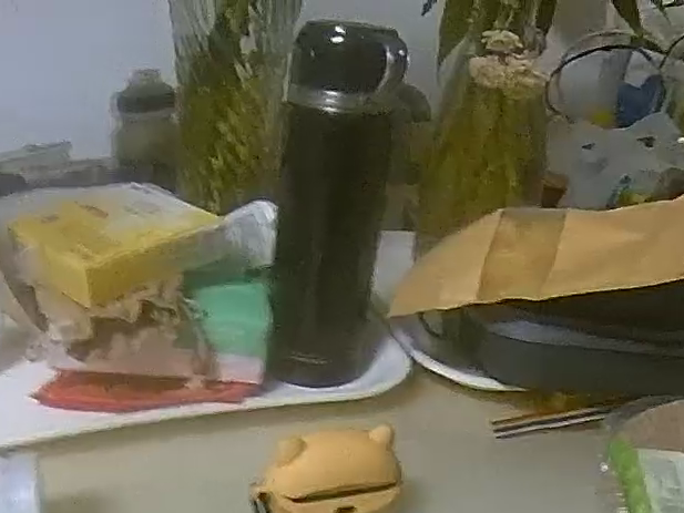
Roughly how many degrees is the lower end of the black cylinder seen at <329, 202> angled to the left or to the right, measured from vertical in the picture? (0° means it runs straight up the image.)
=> 6 degrees left
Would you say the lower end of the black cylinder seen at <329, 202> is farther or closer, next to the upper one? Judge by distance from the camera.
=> farther
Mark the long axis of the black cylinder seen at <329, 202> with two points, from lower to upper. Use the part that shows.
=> <311, 386> and <349, 22>
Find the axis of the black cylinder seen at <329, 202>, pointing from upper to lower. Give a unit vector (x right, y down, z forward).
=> [-0.10, 0.92, 0.37]
